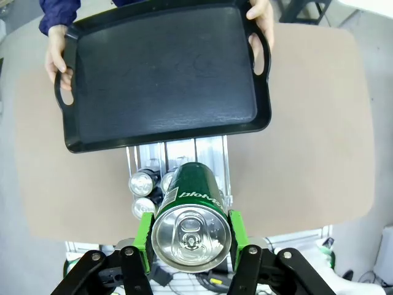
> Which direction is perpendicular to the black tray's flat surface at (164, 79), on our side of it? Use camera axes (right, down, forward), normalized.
x=-0.06, y=0.03, z=-1.00
